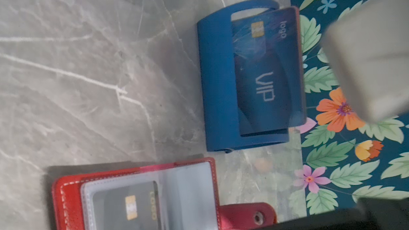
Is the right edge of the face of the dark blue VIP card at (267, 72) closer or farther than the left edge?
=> Farther.
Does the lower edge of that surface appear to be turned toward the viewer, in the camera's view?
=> Yes.
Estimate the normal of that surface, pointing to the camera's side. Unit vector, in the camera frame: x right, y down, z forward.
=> [0.26, -0.25, -0.93]
